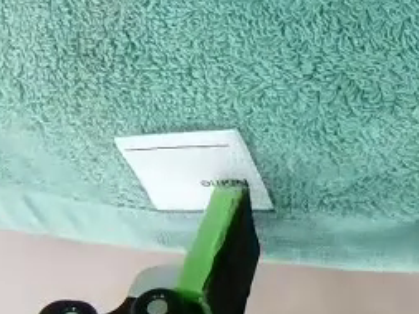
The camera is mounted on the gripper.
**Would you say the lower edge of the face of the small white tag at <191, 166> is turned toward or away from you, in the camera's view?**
away from me

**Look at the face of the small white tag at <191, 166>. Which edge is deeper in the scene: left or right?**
the left edge

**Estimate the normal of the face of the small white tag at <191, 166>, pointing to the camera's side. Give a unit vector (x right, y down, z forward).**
(-0.32, 0.54, -0.78)

